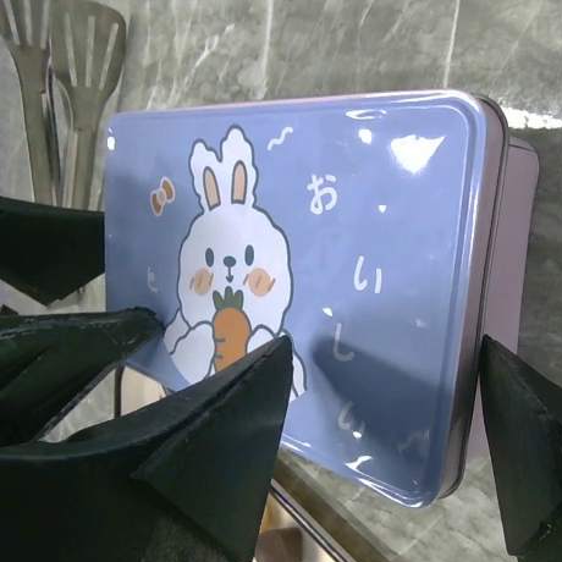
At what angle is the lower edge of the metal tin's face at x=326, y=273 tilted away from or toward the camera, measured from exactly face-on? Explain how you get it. Normal (right, down, forward): [-0.75, 0.10, -0.65]
Result: 7° away
